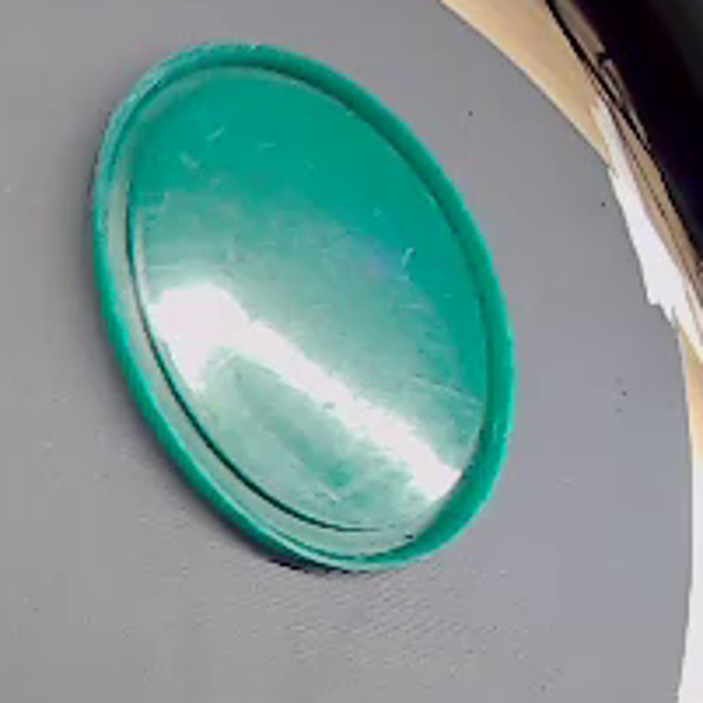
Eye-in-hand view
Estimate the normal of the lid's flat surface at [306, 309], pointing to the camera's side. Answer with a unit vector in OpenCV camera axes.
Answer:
x=0.52, y=-0.25, z=-0.82
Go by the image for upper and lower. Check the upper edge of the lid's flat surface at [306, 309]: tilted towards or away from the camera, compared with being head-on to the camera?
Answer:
away from the camera
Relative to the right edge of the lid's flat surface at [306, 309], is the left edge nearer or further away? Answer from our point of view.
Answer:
nearer
